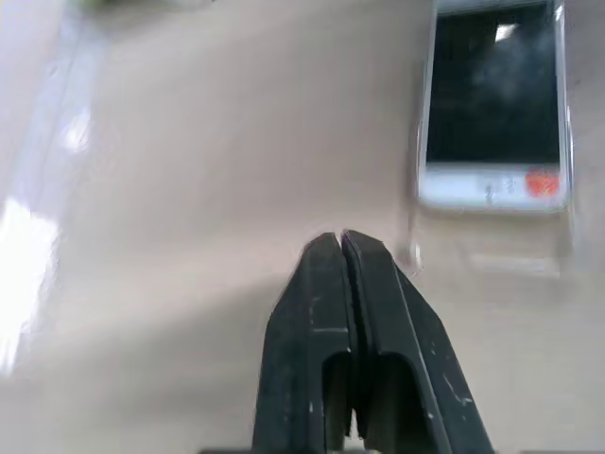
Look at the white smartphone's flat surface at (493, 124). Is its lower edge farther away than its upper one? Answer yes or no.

No.

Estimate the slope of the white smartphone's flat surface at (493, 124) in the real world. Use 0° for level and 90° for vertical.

7 deg.

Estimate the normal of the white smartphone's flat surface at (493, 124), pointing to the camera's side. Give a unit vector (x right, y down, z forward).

[-0.28, -0.31, -0.91]

